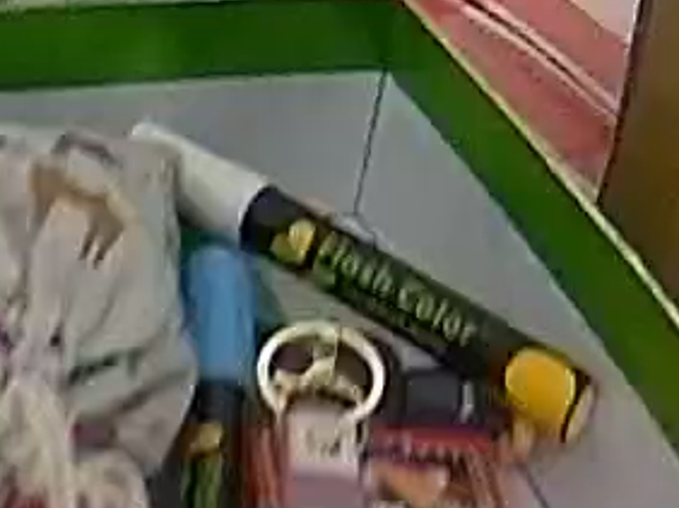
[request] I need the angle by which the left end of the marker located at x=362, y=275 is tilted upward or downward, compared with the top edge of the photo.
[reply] up by 30 deg
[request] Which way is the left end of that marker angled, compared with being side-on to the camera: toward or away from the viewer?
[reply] away
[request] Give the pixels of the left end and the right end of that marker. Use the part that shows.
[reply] x=127, y=143 and x=590, y=415
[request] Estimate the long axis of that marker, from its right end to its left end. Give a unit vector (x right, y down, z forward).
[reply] (-0.81, -0.43, 0.40)
